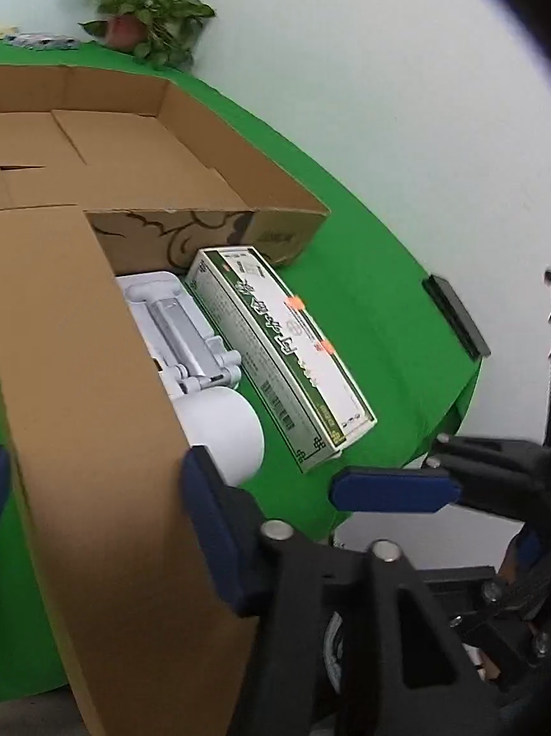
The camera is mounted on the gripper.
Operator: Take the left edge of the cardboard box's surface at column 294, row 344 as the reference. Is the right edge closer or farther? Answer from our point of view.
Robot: farther
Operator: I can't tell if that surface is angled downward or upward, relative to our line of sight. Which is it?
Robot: upward
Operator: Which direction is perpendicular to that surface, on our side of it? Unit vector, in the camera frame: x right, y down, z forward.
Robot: x=0.52, y=-0.55, z=-0.65
